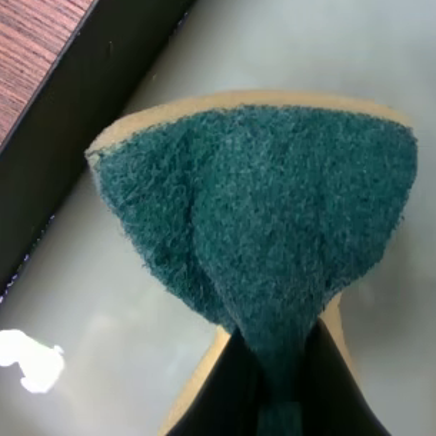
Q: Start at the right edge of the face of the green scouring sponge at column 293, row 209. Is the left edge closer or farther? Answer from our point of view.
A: Closer
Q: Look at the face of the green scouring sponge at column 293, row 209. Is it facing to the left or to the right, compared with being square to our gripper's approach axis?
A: Right
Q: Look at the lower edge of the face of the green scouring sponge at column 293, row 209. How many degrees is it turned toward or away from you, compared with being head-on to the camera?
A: Away by 6 degrees
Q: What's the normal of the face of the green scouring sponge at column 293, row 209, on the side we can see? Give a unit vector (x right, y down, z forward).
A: [0.07, 0.13, -0.99]
